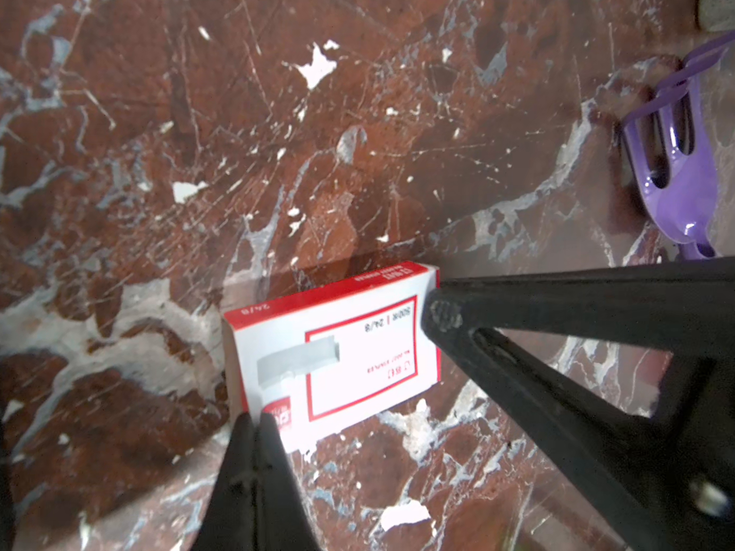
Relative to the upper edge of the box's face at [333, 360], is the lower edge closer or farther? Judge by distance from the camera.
Farther.
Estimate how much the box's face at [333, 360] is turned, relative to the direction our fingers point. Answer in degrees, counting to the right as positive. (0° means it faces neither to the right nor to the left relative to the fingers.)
24
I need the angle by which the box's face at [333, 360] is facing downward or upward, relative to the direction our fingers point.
Upward by 17 deg.
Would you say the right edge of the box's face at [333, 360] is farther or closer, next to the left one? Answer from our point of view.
Farther.
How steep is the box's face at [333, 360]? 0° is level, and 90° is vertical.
2 deg.
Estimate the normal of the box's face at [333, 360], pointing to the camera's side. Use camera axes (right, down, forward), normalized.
(0.65, 0.24, -0.72)
